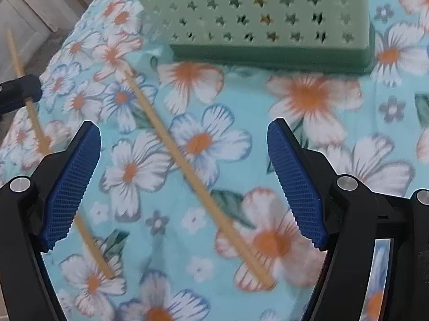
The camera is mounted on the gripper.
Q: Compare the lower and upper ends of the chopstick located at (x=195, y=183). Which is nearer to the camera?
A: Lower.
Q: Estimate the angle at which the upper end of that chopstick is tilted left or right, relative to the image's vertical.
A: Left by 34 degrees.
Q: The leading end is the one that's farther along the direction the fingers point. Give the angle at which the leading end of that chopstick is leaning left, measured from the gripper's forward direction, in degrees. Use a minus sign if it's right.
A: 28
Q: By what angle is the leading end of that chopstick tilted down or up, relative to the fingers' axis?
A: Up by 17 degrees.
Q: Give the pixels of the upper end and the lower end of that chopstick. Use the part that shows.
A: (x=125, y=70) and (x=272, y=288)
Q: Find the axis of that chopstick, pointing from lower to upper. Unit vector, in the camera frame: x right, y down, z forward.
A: [-0.52, -0.70, 0.48]
